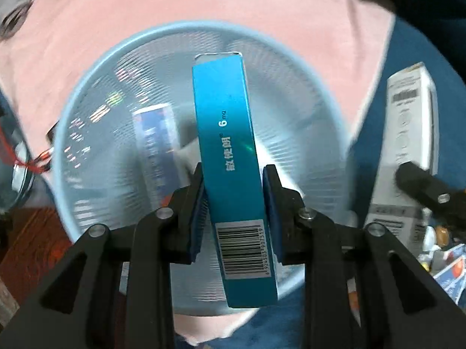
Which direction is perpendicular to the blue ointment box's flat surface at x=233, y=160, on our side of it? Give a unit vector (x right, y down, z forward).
(-0.15, 0.13, -0.98)
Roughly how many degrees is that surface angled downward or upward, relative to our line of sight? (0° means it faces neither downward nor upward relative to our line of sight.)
Down by 4°.
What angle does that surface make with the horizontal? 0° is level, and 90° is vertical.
20°.
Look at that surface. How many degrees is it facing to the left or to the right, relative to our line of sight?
Left by 9°.
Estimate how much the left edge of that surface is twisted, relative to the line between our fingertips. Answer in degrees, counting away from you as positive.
8
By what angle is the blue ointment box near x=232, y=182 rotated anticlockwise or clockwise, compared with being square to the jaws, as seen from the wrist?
Anticlockwise by 9°.
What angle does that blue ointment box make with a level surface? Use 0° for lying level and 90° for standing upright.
12°.
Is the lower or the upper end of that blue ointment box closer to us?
Upper.
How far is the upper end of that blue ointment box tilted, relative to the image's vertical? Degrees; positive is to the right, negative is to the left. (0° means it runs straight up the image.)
-8
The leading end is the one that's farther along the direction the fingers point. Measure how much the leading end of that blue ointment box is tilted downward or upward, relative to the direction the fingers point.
Up by 66°.
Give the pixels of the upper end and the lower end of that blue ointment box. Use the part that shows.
x=215, y=53 and x=253, y=307
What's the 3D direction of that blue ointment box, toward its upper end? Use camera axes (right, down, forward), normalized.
(-0.14, -0.98, -0.11)
